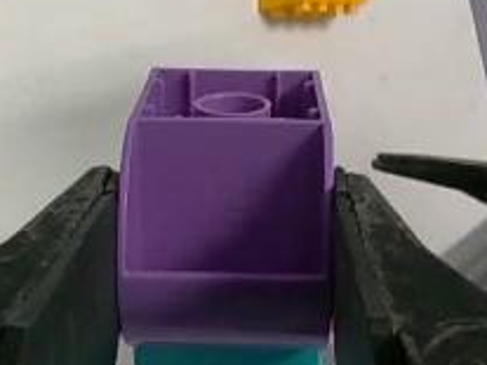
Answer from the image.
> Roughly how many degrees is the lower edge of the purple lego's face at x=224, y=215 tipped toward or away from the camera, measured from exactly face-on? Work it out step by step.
Normal (right, down, forward): x=0.03, y=-0.07, z=-1.00
Result: 2° toward the camera
